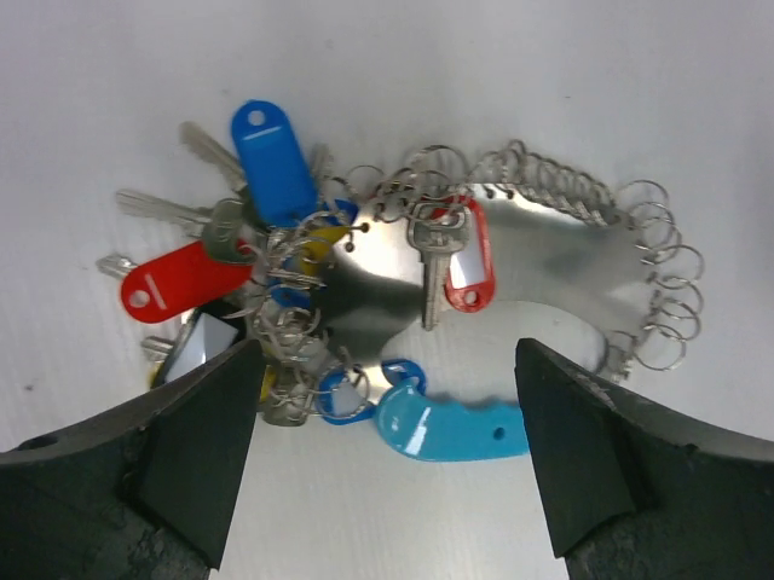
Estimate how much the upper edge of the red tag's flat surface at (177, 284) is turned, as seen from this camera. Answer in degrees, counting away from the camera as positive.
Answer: -3
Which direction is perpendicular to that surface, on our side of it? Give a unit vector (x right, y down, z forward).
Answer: x=0.24, y=0.06, z=-0.97
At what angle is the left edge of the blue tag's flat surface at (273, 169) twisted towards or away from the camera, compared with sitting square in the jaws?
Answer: towards the camera by 10 degrees
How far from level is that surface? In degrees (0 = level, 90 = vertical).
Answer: 9 degrees
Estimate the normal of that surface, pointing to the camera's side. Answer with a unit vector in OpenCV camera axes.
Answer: x=0.16, y=0.00, z=-0.99
